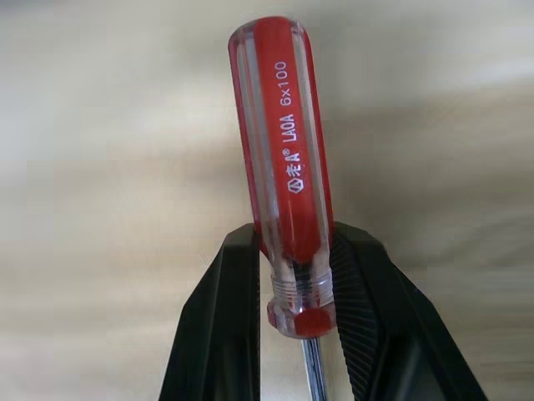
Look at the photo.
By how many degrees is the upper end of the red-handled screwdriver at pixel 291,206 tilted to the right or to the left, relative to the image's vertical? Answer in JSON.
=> {"direction": "left", "degrees": 7}
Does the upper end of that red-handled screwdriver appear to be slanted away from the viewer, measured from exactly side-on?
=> No.
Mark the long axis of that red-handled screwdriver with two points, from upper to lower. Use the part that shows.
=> 268,17 and 314,400
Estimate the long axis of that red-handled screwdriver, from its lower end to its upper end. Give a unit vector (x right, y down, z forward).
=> x=-0.13, y=-0.98, z=-0.17
